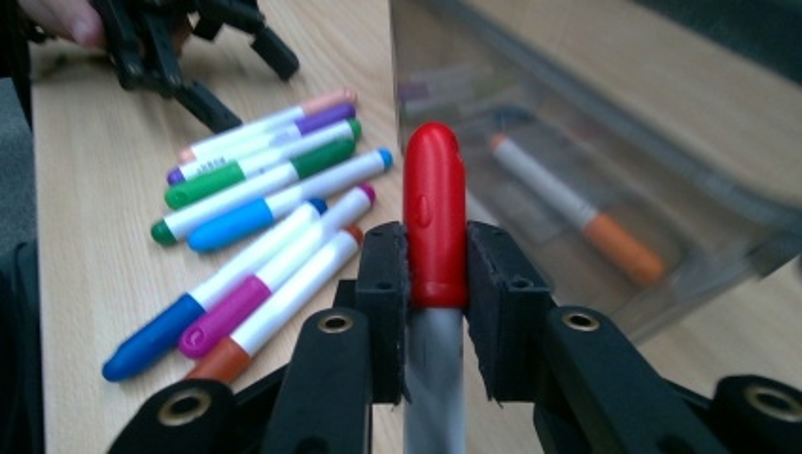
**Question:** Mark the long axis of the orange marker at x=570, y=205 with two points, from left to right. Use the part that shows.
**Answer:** x=491, y=140 and x=659, y=278

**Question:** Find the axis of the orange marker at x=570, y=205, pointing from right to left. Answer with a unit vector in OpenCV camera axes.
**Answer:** [-0.58, -0.66, 0.47]

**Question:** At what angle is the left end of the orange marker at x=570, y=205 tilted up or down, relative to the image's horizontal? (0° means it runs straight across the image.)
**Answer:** 39° up

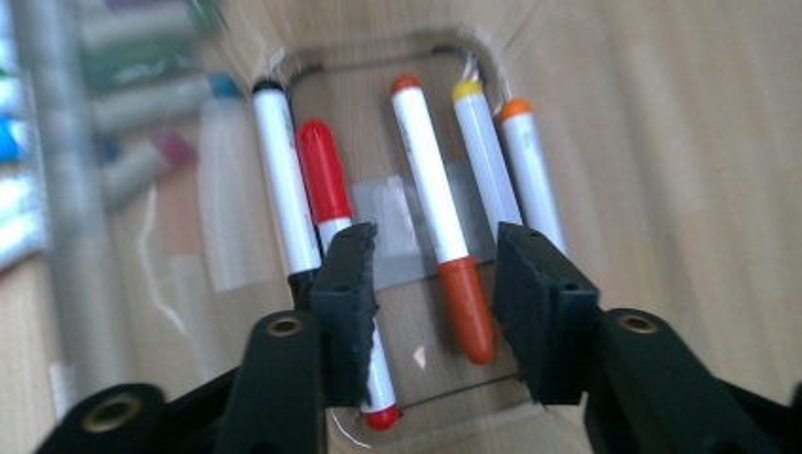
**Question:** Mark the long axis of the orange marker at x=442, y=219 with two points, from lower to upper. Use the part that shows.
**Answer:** x=483, y=363 and x=401, y=75

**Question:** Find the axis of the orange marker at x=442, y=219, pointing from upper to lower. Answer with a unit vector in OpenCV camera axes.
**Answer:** [0.26, 0.96, -0.08]

